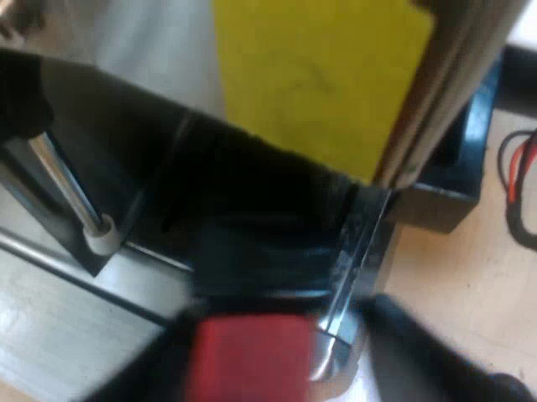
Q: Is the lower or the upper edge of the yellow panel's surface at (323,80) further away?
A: lower
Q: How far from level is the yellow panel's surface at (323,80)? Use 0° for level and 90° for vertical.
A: 86 degrees
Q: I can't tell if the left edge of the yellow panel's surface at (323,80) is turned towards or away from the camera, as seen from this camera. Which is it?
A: away
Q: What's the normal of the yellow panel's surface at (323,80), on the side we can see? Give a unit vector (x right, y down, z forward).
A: (-0.34, 0.84, -0.41)
